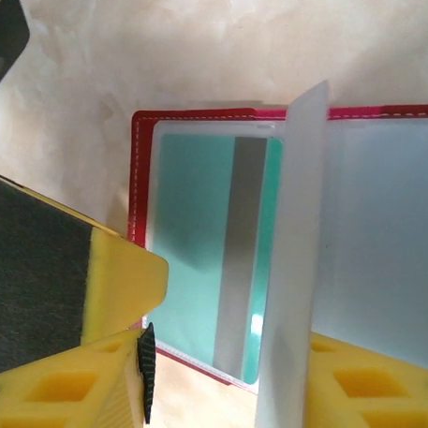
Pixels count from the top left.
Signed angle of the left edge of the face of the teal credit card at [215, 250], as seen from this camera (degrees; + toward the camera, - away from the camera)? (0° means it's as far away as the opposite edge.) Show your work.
Normal (right, down, forward): [-0.58, 0.07, -0.81]
Result: -36
